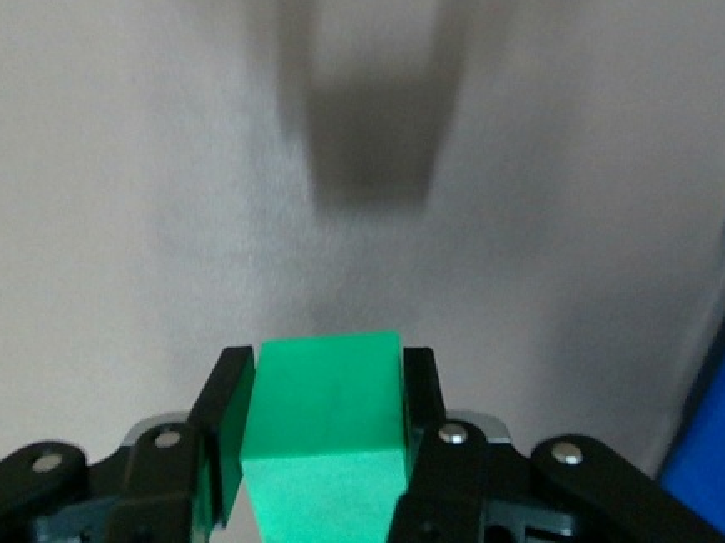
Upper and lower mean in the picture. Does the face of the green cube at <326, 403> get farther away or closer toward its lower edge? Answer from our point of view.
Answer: closer
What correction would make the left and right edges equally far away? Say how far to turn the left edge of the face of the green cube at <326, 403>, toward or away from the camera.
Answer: turn it toward the camera by 8 degrees
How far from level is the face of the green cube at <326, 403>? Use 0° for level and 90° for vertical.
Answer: 89 degrees
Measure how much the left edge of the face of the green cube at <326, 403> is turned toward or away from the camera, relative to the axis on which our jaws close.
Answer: away from the camera by 3 degrees
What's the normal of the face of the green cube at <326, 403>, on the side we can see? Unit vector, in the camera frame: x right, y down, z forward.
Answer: x=-0.07, y=-0.78, z=-0.62
